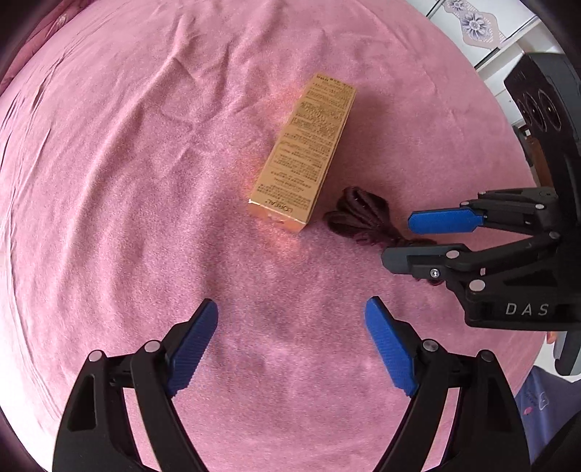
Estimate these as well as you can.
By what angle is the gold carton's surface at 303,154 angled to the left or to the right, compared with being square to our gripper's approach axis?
Right by 7 degrees
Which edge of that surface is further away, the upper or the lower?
Upper
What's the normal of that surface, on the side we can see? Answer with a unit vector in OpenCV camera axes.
(0.12, -0.13, -0.98)
